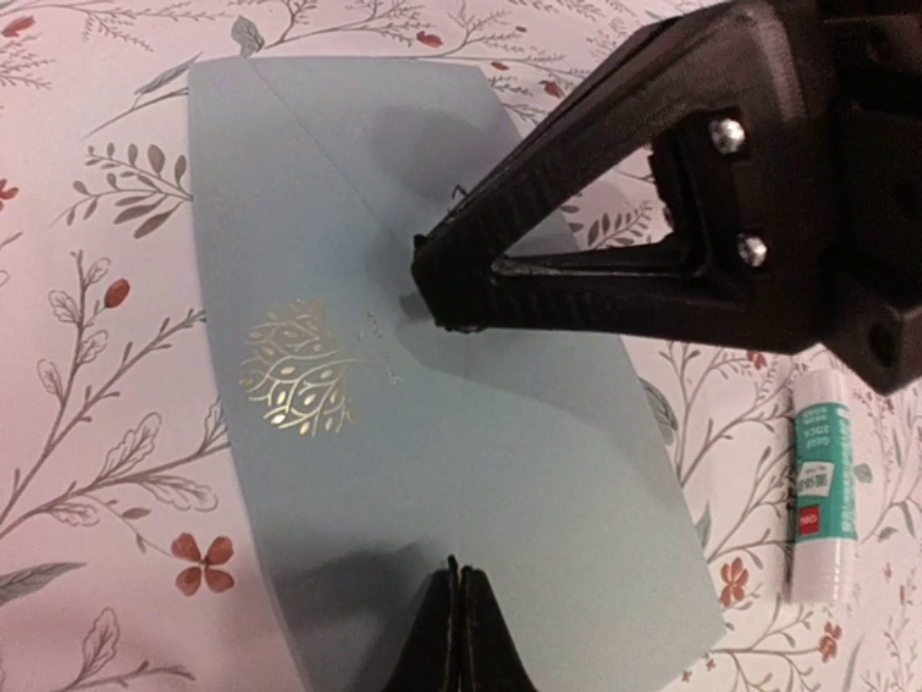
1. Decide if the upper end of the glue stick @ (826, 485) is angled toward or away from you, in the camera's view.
away
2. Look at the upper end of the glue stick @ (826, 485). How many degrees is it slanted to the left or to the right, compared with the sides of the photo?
0°
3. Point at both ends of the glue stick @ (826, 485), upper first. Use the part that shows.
(820, 370) and (819, 602)
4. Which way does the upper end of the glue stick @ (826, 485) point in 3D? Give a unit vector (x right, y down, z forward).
[0.25, -0.85, 0.45]
